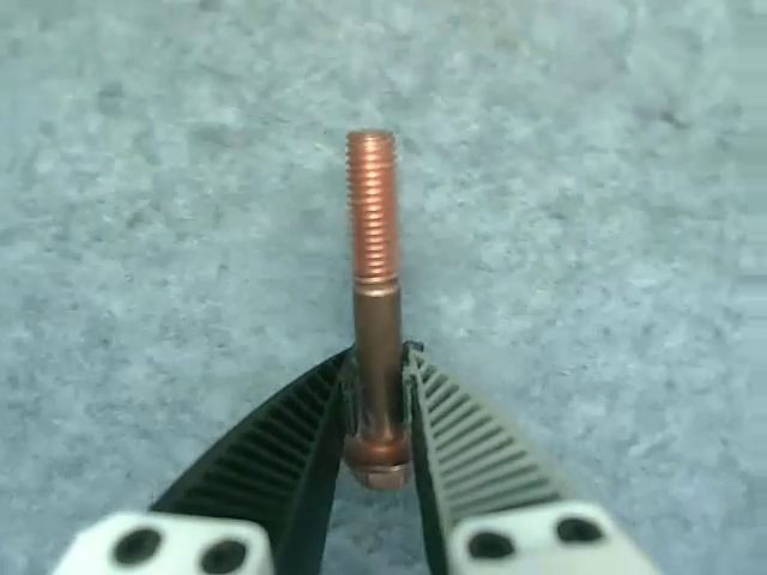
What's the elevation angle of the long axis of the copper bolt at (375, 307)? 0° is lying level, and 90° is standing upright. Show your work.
Ends: upper (372, 131); lower (379, 488)
Axis, lower to upper (right, down, forward): x=-0.01, y=-0.92, z=-0.39
Up: x=-0.02, y=0.31, z=-0.95
Result: 5 deg
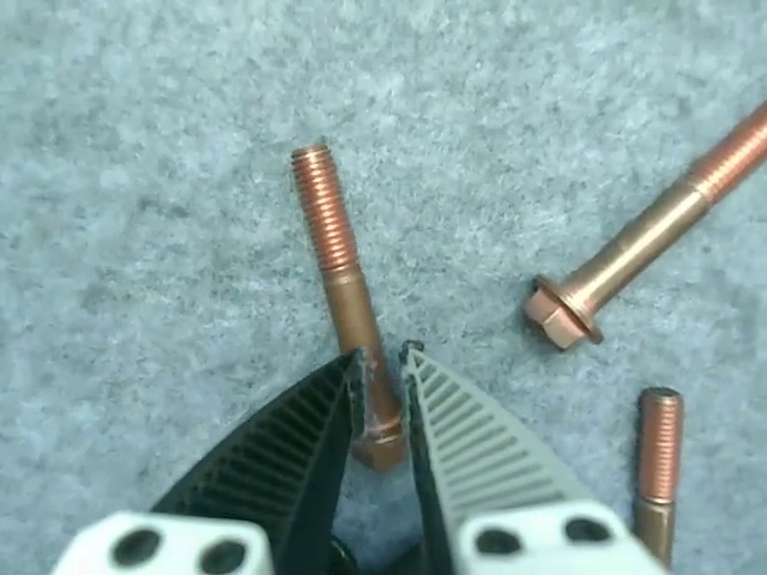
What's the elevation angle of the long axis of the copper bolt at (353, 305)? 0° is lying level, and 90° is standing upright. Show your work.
Ends: lower (401, 465); upper (305, 147)
Axis, upper to lower (right, down, forward): x=0.27, y=0.94, z=0.18
Up: x=0.03, y=0.22, z=-0.97
Result: 2 deg
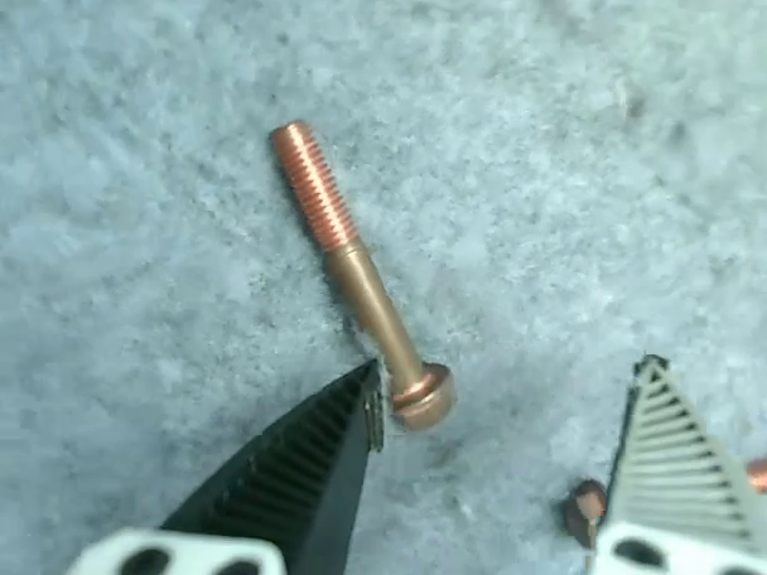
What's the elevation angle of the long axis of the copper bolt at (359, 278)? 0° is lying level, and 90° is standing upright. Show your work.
Ends: upper (280, 126); lower (434, 424)
Axis, lower to upper (right, down, forward): x=-0.44, y=-0.87, z=-0.22
Up: x=0.14, y=0.26, z=-0.96
Result: 4 deg
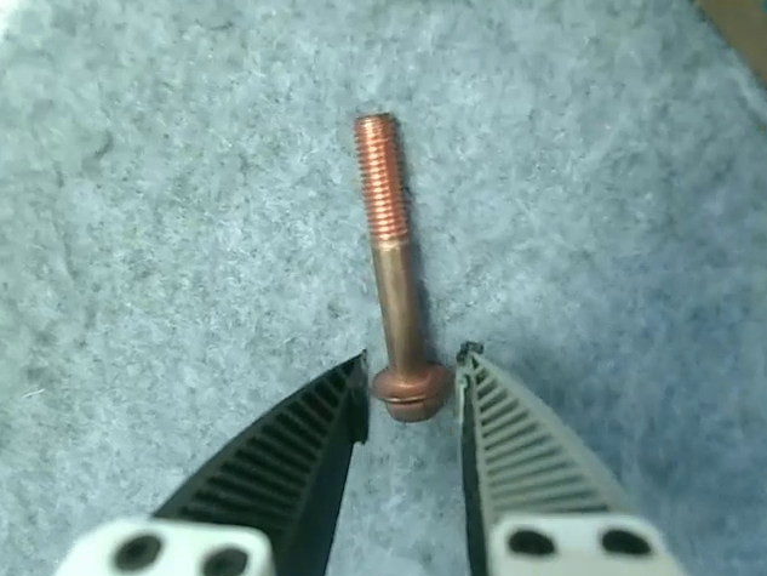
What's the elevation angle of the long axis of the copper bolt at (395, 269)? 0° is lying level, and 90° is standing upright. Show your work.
Ends: upper (372, 114); lower (417, 421)
Axis, lower to upper (right, down, forward): x=-0.15, y=-0.95, z=-0.27
Up: x=-0.10, y=0.35, z=-0.93
Result: 4 deg
